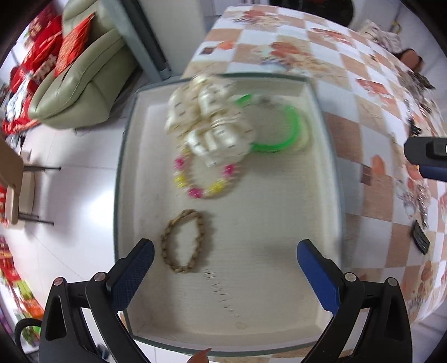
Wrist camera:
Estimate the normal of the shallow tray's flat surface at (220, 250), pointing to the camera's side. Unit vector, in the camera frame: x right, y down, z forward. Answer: x=-0.08, y=-0.23, z=-0.97
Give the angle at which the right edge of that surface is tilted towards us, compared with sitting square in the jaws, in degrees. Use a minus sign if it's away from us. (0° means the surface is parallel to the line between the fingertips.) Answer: 5
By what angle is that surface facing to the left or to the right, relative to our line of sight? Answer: Left by 6 degrees
